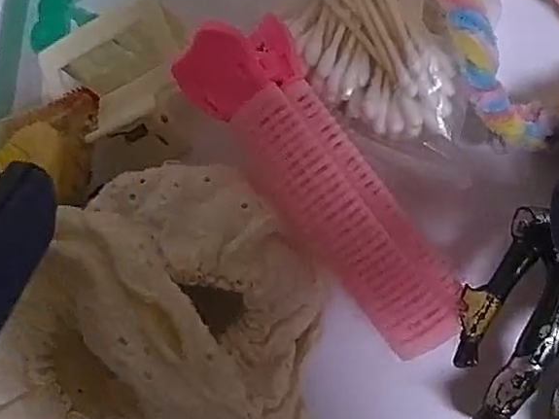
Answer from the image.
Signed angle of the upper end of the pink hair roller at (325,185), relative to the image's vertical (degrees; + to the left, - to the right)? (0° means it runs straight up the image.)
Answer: 35
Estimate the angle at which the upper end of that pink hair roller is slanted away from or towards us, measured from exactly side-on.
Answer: Away by 3 degrees.
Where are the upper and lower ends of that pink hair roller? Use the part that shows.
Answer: (214,19) and (441,346)
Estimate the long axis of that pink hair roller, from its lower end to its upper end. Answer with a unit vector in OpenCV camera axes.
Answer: (-0.54, -0.84, 0.06)
